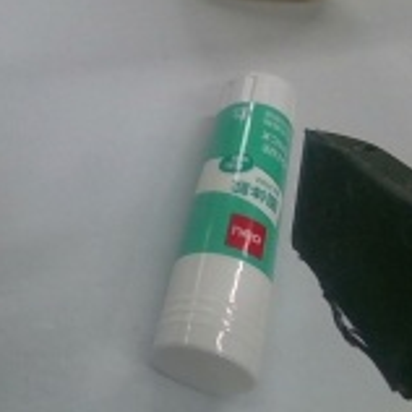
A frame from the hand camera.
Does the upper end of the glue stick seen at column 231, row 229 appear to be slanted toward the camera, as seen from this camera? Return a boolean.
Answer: False
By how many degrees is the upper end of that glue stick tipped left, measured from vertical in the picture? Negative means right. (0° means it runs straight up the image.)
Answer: -12
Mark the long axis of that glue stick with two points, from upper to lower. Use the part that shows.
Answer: column 264, row 74 and column 198, row 389
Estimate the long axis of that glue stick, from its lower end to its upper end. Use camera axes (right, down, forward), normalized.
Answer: (0.20, -0.81, 0.54)
